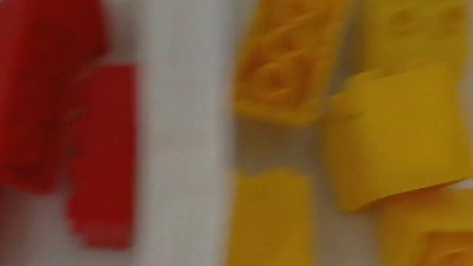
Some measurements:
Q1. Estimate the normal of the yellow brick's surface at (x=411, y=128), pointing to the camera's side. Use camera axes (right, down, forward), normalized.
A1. x=0.18, y=-0.41, z=-0.90

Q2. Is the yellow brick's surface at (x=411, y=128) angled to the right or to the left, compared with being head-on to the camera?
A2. Right

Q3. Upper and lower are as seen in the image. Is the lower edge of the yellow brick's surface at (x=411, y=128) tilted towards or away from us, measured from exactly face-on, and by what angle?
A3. Towards by 25 degrees

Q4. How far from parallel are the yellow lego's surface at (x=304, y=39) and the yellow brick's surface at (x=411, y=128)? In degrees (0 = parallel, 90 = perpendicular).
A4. 3 degrees

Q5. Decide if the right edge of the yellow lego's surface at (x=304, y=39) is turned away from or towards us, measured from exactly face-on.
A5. Away

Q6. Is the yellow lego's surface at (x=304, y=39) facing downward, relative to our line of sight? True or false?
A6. False

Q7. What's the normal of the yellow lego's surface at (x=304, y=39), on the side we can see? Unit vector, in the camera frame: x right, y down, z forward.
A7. x=0.17, y=-0.45, z=-0.88

